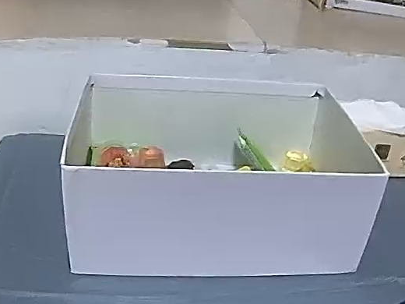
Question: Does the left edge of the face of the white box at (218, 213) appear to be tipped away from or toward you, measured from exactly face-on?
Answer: toward

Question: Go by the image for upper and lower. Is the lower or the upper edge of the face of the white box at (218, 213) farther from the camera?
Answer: lower

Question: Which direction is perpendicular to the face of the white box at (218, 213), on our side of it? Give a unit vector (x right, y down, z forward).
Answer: (0.09, 0.52, -0.85)

